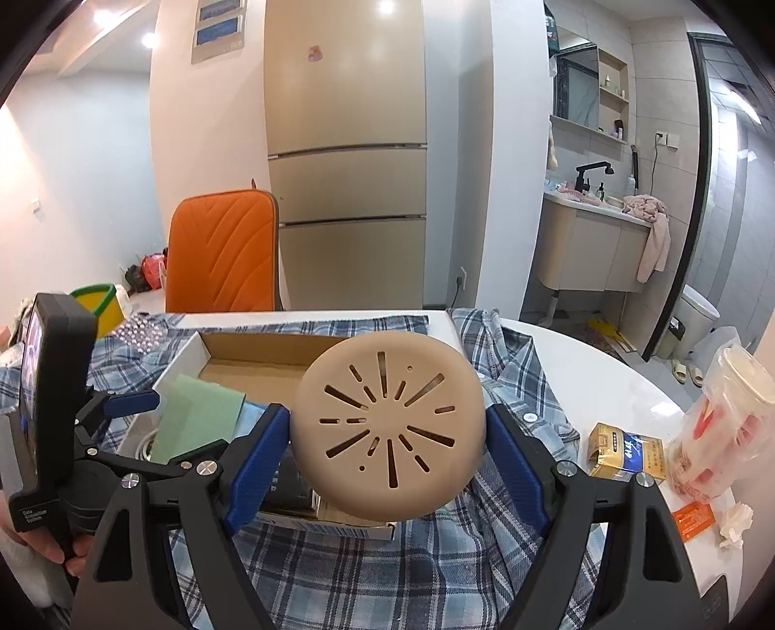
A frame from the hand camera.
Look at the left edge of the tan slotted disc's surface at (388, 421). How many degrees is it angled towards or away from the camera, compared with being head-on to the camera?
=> away by 3 degrees
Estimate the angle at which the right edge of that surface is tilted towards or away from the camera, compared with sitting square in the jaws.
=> towards by 3 degrees
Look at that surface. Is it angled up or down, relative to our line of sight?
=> up
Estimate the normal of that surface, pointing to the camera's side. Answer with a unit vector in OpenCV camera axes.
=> [-0.06, -0.55, -0.83]
